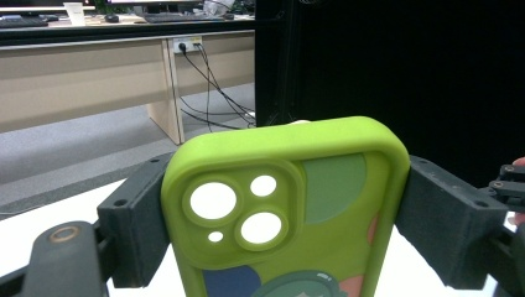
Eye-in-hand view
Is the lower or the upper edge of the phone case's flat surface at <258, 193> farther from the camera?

Lower

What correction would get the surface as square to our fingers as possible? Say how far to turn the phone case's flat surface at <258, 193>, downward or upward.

Turn it up by 5°

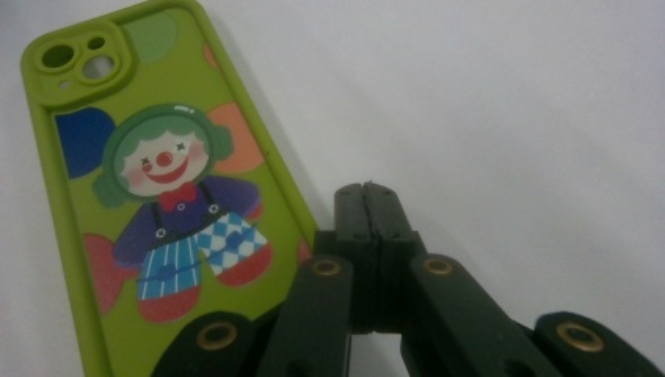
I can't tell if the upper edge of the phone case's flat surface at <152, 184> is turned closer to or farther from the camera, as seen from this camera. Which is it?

Farther

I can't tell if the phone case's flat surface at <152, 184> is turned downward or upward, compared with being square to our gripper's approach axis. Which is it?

Up

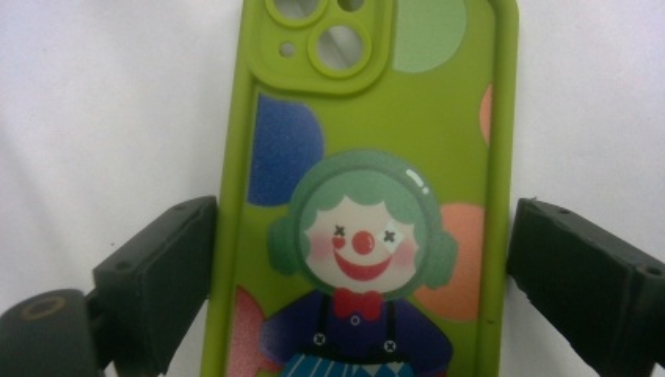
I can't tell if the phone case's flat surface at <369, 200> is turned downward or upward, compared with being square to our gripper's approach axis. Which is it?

Up

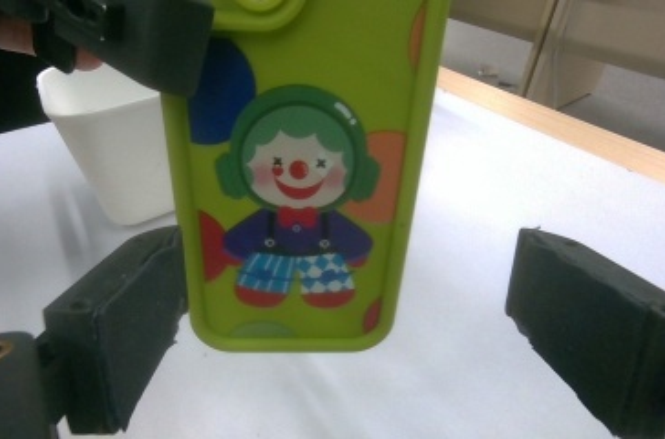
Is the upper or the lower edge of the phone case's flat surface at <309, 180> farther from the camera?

Lower

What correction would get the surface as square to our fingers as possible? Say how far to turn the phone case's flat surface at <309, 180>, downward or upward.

Turn it up by 5°

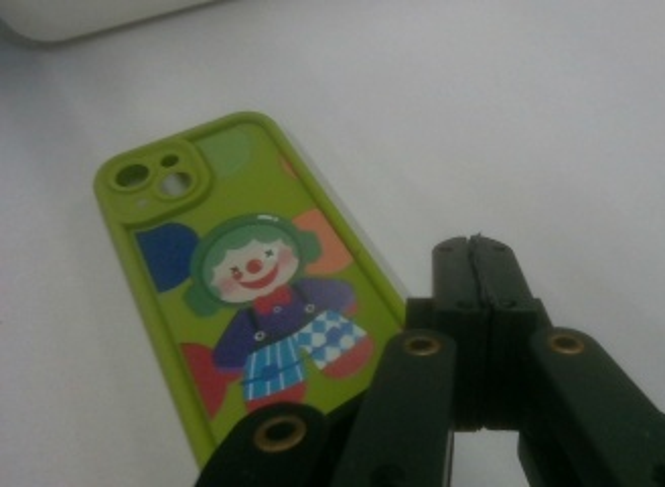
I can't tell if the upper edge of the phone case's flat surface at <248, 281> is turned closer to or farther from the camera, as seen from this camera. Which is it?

Farther

